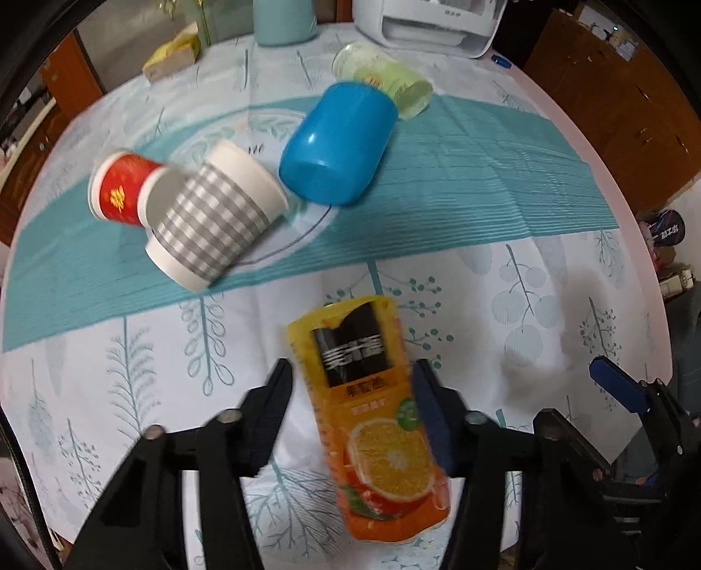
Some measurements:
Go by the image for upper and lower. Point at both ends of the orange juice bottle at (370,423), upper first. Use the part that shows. (337,302) and (404,541)
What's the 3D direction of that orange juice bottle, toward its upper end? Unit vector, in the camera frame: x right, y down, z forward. [-0.26, -0.91, 0.33]
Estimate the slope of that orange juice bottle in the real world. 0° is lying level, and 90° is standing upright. 1 degree
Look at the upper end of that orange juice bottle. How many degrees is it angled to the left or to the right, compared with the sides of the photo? 15 degrees to the left
